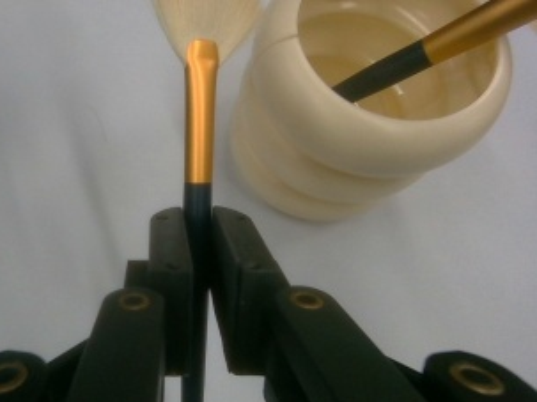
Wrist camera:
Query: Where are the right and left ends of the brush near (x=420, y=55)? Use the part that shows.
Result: (x=536, y=2) and (x=336, y=94)
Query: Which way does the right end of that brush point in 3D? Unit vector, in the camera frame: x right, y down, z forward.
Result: [0.80, -0.23, -0.55]
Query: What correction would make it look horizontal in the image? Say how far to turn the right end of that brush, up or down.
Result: Turn it down by 25°
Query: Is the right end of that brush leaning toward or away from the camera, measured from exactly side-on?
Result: Toward the camera
